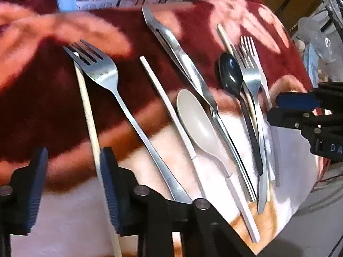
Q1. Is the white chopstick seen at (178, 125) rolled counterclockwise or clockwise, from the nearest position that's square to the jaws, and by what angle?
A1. Counterclockwise by 29°

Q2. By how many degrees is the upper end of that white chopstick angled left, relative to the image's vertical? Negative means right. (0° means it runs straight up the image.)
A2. 26

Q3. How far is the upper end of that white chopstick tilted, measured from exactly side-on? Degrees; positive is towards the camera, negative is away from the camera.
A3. 6

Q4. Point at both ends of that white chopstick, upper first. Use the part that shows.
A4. (140, 56) and (209, 197)

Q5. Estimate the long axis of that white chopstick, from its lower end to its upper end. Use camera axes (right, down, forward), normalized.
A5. x=-0.46, y=-0.88, z=-0.08

